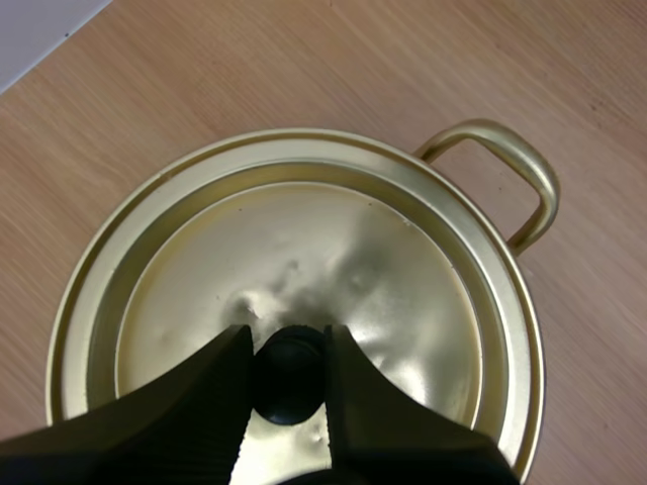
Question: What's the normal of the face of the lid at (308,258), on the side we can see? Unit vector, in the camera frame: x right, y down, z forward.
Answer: x=0.01, y=0.00, z=-1.00

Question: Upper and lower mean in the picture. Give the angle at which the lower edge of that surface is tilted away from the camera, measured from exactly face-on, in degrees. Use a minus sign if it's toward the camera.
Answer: 2

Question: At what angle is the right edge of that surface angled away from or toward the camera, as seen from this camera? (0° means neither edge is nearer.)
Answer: 2° toward the camera

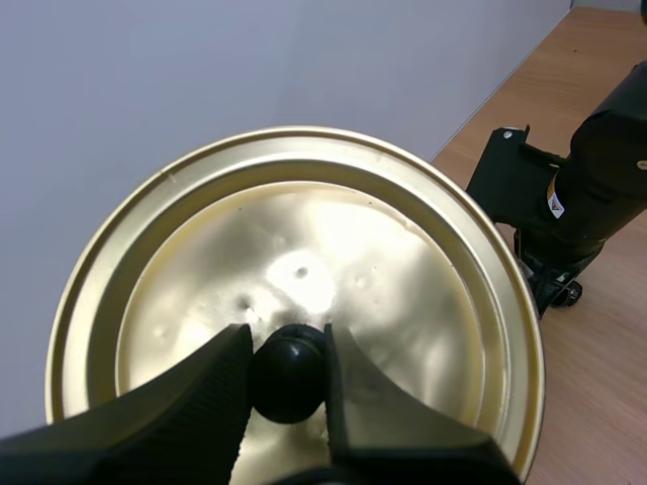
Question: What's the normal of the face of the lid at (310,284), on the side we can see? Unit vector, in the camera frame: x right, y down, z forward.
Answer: x=-0.04, y=-0.15, z=-0.99

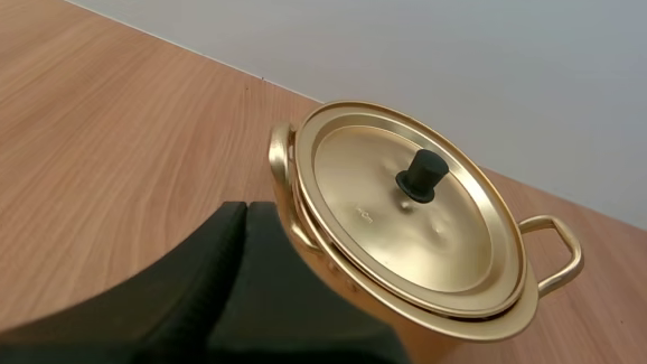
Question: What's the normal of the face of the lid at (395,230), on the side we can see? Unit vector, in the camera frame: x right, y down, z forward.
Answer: x=0.39, y=-0.64, z=-0.66

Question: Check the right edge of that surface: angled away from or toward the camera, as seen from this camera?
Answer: Away from the camera

